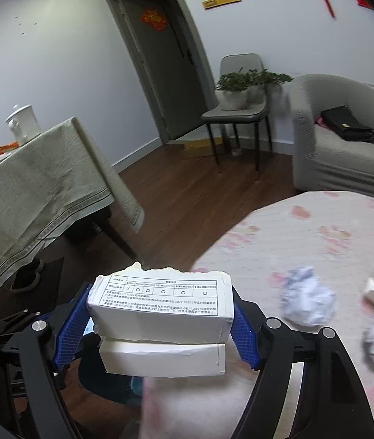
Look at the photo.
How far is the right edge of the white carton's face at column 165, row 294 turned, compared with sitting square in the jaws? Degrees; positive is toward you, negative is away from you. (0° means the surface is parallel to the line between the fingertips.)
4
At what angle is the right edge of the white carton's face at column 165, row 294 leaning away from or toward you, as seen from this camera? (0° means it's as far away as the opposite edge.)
3° toward
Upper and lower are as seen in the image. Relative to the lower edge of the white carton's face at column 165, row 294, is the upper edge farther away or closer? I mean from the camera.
farther away
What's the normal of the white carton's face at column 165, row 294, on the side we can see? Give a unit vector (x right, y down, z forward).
(0.01, -0.89, -0.45)
